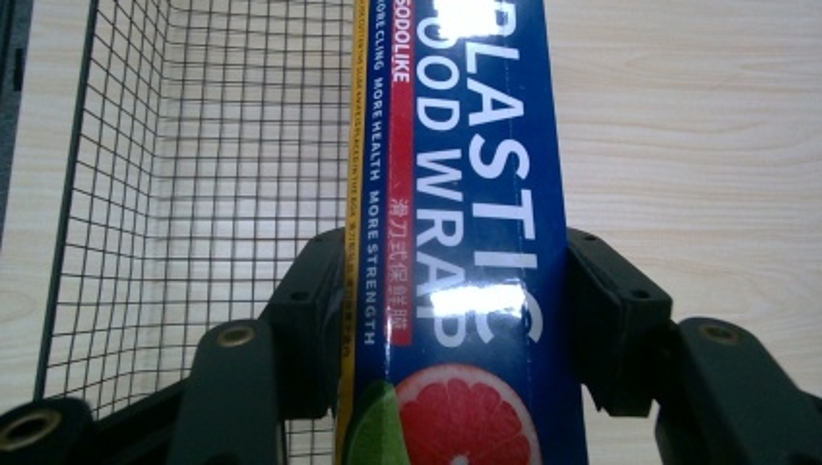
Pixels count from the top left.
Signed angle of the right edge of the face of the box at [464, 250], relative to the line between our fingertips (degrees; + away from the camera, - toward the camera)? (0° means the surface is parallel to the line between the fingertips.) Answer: 10
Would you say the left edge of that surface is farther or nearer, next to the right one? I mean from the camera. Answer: nearer
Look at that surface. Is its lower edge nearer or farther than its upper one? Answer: nearer
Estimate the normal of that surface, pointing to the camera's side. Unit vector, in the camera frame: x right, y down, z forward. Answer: x=0.17, y=-0.27, z=-0.95
